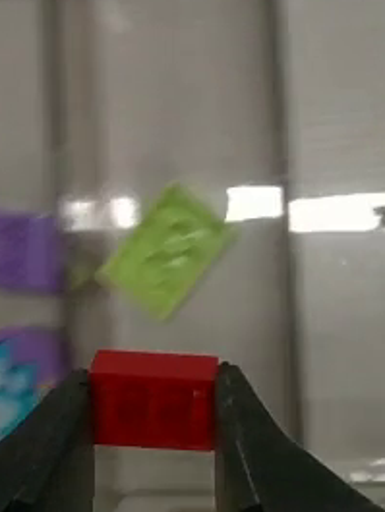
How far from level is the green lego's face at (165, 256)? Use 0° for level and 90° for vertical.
1°
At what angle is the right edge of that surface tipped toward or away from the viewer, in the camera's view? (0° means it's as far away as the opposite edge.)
10° toward
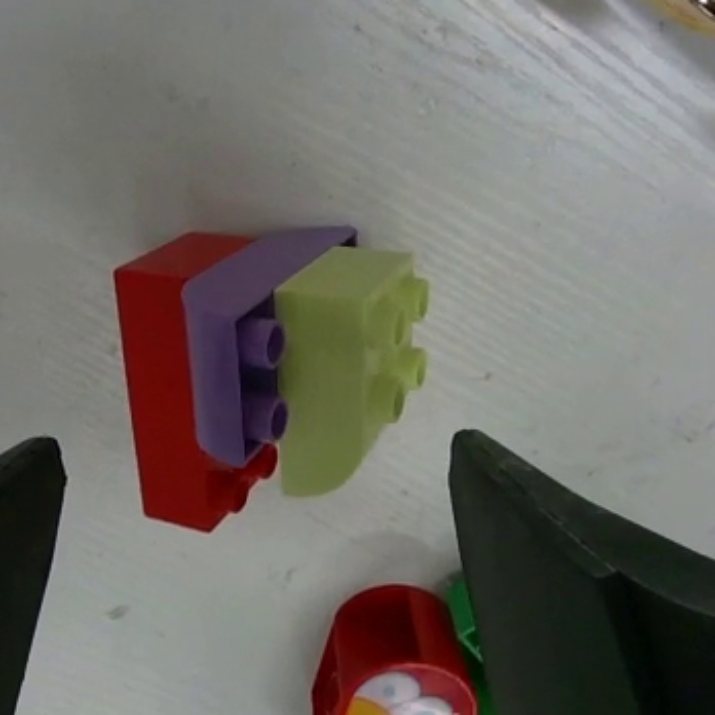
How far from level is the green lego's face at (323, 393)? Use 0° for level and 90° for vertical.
19°
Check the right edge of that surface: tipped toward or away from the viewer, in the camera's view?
Toward
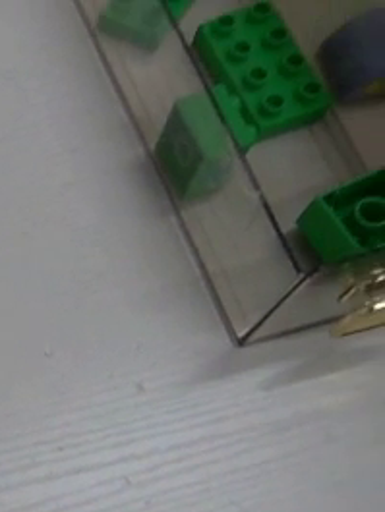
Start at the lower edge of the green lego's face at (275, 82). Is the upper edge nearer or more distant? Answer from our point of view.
More distant
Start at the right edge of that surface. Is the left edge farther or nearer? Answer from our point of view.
Nearer
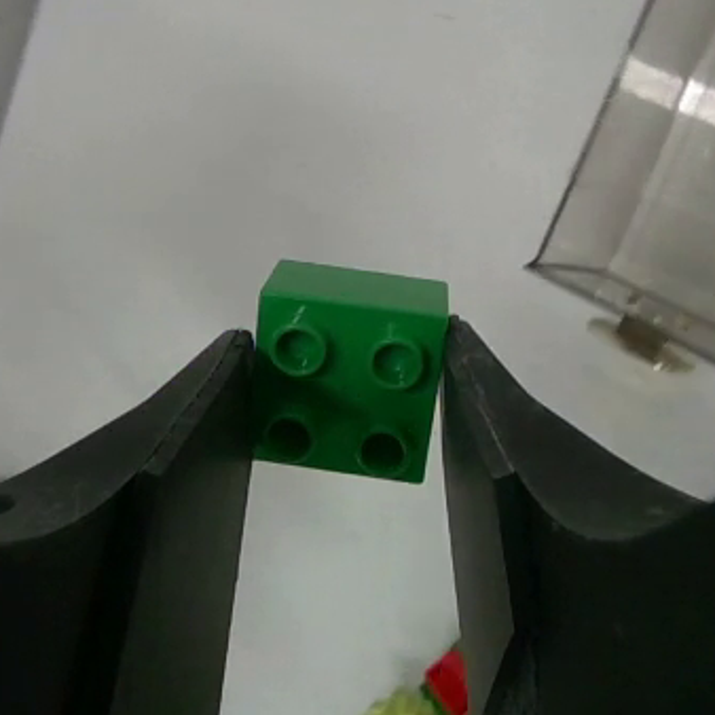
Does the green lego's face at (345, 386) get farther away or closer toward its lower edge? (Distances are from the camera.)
Farther away
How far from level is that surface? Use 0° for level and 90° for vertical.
38°
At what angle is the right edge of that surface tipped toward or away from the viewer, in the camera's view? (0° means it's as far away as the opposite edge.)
9° toward
